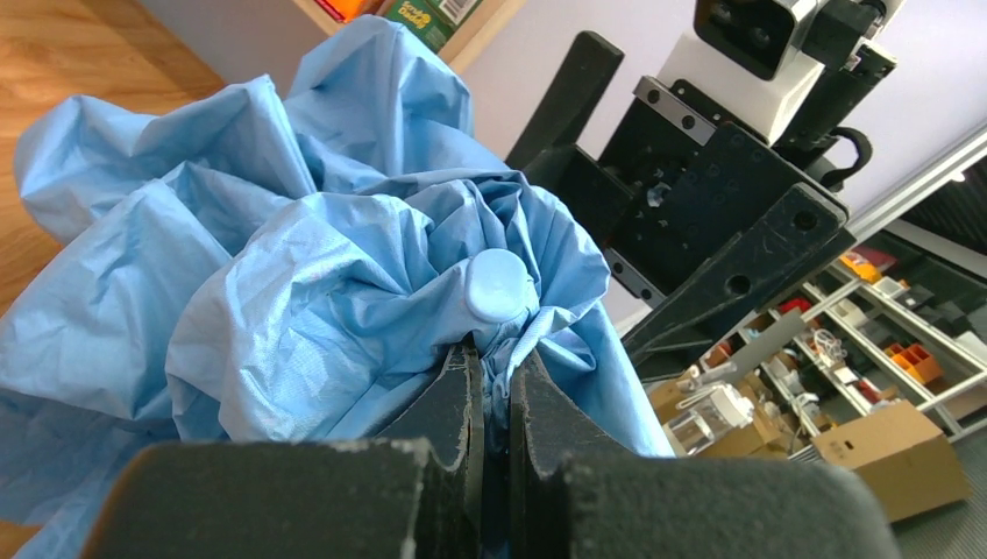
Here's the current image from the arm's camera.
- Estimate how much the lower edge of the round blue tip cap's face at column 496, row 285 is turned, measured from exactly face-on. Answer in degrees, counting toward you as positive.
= 28
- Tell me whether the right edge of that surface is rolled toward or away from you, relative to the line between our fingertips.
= away
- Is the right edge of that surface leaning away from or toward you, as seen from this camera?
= away
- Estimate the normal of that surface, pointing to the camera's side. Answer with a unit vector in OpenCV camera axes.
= (0.14, -0.48, -0.86)
